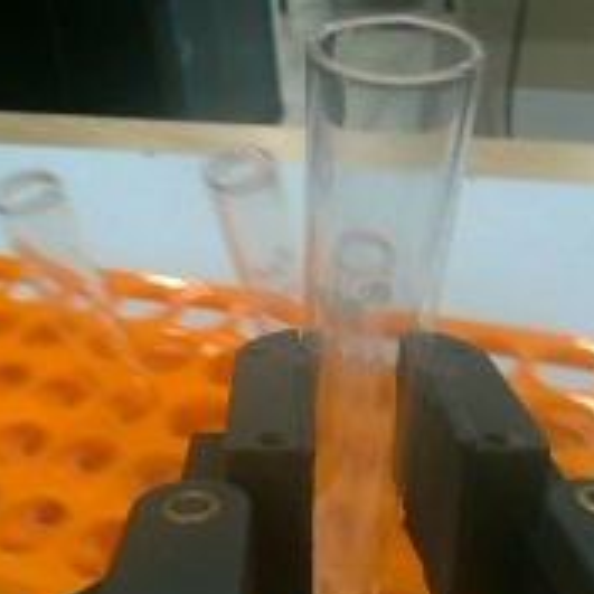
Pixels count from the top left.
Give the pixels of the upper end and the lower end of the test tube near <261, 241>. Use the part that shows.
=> <237, 148> and <285, 330>
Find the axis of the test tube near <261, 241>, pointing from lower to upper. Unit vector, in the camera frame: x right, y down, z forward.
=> (-0.19, -0.78, -0.60)
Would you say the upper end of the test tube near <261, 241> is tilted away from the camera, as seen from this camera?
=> no
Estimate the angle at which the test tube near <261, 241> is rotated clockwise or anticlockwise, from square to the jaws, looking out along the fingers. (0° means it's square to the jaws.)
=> anticlockwise by 13 degrees
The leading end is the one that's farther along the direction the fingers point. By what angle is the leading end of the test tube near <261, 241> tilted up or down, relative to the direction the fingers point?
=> down by 62 degrees
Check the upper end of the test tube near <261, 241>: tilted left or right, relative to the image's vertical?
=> left
